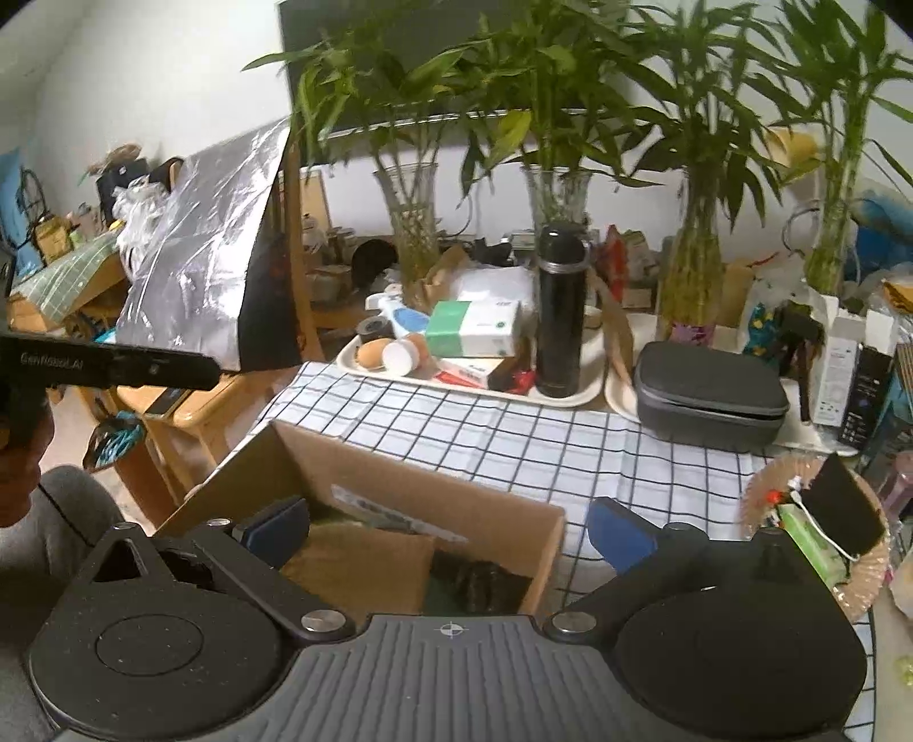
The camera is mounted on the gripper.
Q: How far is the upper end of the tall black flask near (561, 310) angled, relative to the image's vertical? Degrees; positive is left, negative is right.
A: -3
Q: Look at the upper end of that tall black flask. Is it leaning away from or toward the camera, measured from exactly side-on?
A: toward the camera
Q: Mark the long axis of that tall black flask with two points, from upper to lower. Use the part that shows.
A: (564, 222) and (556, 397)
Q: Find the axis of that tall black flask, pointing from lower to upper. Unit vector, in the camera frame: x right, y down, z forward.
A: x=-0.08, y=-0.81, z=-0.58
